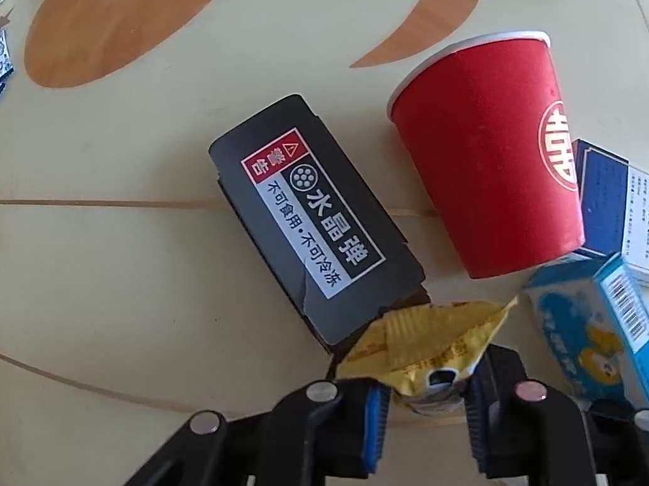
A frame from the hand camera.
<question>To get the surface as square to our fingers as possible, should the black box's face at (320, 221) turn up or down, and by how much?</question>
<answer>Turn it 28° down.</answer>
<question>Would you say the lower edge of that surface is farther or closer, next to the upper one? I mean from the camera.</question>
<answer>Closer.</answer>
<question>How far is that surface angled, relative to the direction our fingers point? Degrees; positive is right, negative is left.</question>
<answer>12</answer>
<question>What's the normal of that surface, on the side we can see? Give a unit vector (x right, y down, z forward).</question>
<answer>[-0.06, -0.17, -0.98]</answer>
